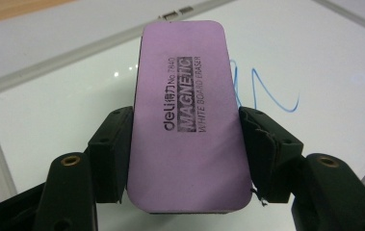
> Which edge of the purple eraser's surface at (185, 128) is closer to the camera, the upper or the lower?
The lower edge
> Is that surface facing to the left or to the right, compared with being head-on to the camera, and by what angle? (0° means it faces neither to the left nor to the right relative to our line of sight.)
To the right by 5°
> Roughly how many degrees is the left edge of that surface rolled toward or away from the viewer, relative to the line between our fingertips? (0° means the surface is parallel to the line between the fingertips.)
0°
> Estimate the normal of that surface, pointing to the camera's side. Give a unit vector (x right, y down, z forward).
x=0.08, y=-0.40, z=-0.91
